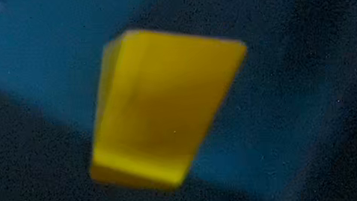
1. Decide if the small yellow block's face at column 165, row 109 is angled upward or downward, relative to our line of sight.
down
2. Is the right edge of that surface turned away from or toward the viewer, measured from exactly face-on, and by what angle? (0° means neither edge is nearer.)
away by 9°
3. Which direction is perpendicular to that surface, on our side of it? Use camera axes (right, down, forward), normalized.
[0.16, 0.32, -0.93]
